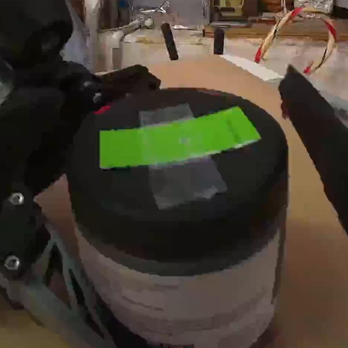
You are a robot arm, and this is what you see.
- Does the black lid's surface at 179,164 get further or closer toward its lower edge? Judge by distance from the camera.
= closer
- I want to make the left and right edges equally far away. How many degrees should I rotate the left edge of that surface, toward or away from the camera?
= turn it 5° toward the camera
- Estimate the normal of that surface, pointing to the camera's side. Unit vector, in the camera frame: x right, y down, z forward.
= x=-0.06, y=-0.75, z=-0.65
